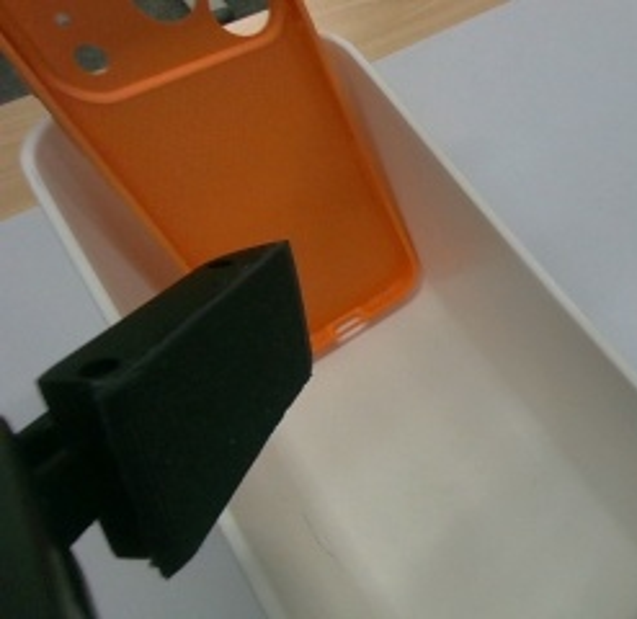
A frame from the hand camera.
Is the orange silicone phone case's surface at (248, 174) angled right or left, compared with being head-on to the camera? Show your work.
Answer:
Normal (right, down, forward): (0.29, 0.44, -0.85)
Result: Right
